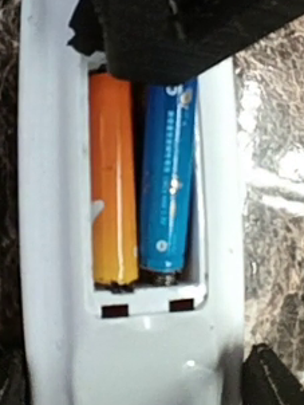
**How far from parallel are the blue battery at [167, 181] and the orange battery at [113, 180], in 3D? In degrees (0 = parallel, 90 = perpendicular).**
6°

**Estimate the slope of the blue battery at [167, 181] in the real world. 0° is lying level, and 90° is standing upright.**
4°

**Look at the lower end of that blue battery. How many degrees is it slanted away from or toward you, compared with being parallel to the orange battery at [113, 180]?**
3° away from me

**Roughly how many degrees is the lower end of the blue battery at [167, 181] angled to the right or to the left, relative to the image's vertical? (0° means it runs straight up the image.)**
3° to the left

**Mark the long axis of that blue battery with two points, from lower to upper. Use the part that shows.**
[161, 284] and [171, 79]

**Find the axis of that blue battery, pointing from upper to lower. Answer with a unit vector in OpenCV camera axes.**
(-0.05, 1.00, 0.03)

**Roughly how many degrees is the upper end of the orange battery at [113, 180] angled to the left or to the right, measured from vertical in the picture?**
2° to the left

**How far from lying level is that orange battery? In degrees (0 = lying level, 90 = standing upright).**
0°

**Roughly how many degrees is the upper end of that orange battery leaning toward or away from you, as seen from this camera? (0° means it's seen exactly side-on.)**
4° away from me

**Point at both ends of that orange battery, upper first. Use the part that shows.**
[110, 74] and [117, 285]

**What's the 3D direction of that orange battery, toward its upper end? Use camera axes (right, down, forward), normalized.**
(-0.04, -1.00, 0.02)

